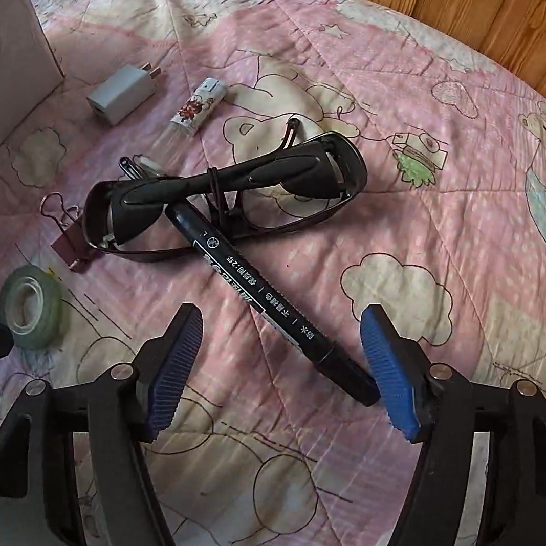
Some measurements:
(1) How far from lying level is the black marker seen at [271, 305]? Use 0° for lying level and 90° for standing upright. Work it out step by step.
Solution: Ends: right [377, 400]; left [170, 202]
Axis, left to right (right, down, forward): x=0.72, y=0.69, z=-0.09
Up: x=0.04, y=-0.29, z=-0.96
Result: 5 deg
